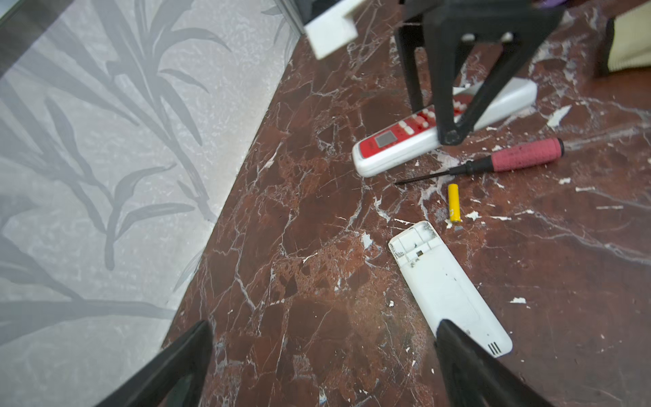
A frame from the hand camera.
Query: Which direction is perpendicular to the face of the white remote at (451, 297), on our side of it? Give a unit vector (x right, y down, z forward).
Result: x=-0.50, y=-0.43, z=-0.75
